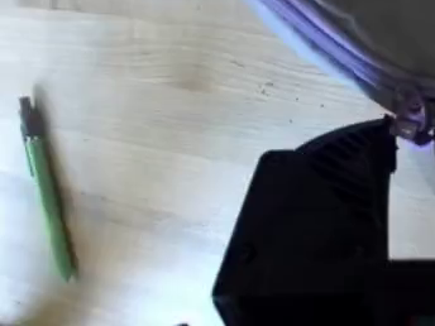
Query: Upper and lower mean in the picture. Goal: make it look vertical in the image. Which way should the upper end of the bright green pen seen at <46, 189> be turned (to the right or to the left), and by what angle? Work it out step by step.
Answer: Ends: upper <25, 97>; lower <68, 281>
Result: Turn it right by 13 degrees.
